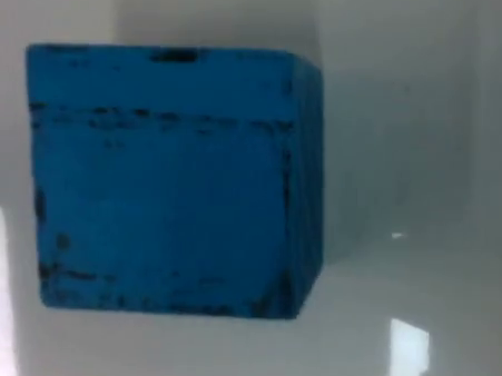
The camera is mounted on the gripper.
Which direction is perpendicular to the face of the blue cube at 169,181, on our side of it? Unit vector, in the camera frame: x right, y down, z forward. (-0.24, 0.03, -0.97)
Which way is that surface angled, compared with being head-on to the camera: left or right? Left
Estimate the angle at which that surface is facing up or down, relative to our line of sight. 1 degree down
